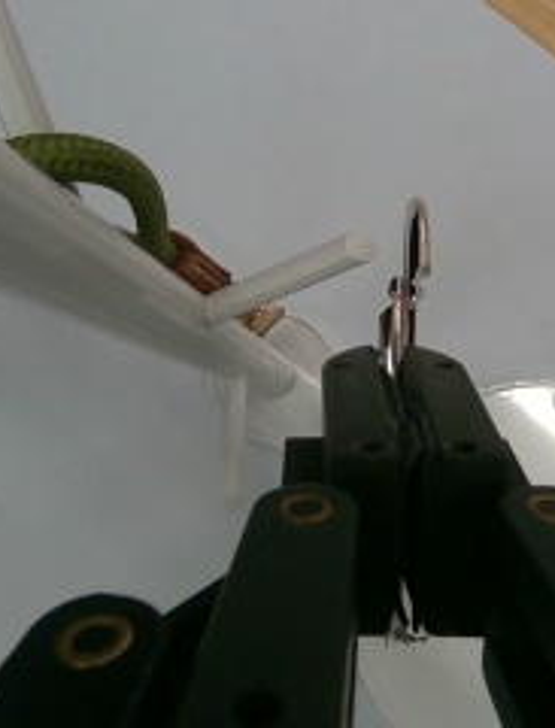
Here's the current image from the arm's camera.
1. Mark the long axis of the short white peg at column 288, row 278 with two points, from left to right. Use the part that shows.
column 202, row 314 and column 373, row 241
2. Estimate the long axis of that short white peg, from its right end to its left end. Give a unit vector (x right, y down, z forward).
[-0.70, 0.22, 0.68]
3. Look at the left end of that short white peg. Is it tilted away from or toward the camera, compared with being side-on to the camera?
Away
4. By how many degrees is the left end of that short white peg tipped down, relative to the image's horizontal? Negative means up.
23
